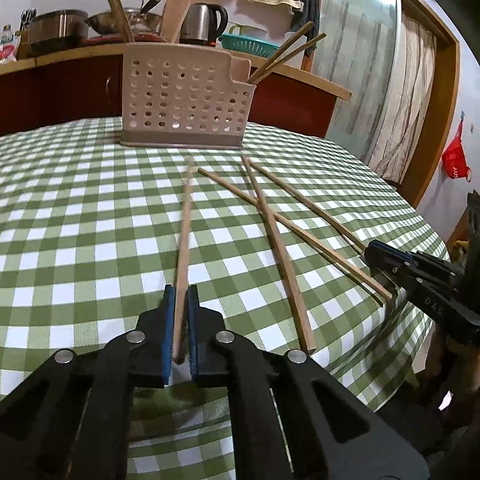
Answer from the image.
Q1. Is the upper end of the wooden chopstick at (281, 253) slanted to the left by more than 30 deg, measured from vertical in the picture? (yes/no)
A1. no

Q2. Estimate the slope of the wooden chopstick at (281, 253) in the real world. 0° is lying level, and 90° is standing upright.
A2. 0 deg

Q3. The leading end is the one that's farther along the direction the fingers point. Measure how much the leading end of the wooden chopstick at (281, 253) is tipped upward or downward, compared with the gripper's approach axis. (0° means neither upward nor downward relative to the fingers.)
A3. 27 deg up

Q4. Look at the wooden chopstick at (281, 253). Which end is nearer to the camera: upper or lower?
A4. lower

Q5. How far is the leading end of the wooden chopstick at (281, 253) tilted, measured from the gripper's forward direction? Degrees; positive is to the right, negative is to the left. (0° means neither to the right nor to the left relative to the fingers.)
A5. 3

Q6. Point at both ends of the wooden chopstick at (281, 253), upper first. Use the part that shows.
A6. (242, 155) and (309, 353)

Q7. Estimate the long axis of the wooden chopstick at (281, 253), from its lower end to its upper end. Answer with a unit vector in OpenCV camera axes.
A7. [-0.14, -0.69, 0.71]

